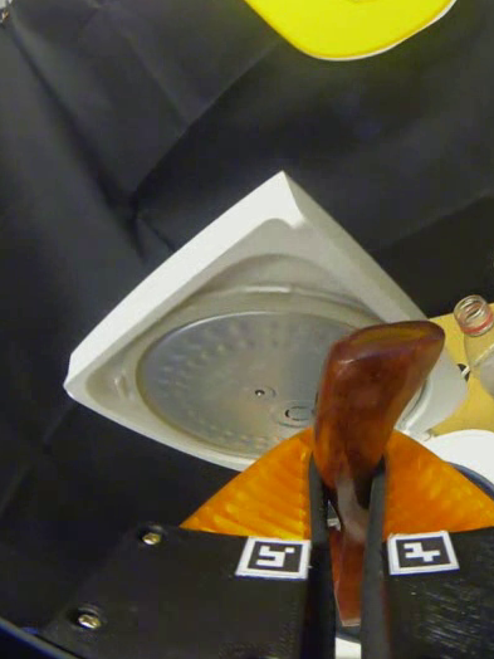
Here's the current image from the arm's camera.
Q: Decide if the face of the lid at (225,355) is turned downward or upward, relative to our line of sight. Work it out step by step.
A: Normal (right, down, forward): (0.01, 0.70, -0.71)
Result: downward
